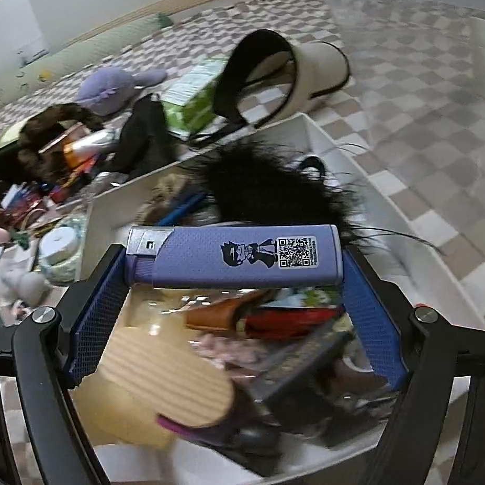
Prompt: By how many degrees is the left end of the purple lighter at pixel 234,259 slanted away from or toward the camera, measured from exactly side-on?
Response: Away by 3°.

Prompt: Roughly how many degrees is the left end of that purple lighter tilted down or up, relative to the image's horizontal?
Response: Down by 1°.

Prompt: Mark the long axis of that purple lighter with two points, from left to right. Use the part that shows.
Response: 126,256 and 341,254

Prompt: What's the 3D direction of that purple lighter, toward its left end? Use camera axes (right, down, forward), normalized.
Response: [-1.00, 0.02, 0.02]

